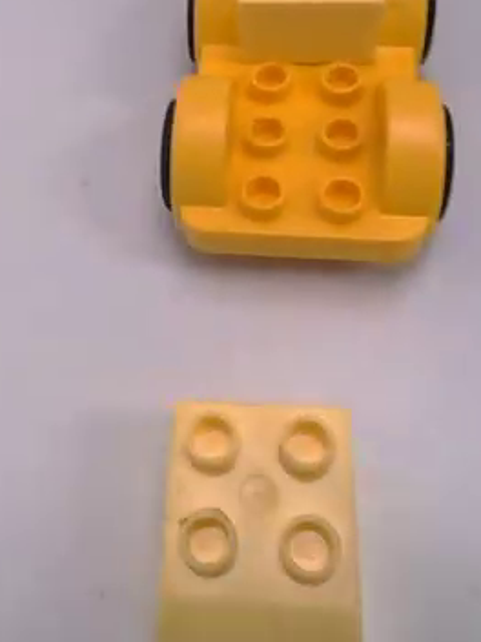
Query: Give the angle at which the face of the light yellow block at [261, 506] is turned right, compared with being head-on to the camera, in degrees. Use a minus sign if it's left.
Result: 3
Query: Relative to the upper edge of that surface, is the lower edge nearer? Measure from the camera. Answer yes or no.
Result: Yes.
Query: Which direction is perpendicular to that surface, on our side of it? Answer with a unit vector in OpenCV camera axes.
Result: x=0.02, y=-0.39, z=-0.92
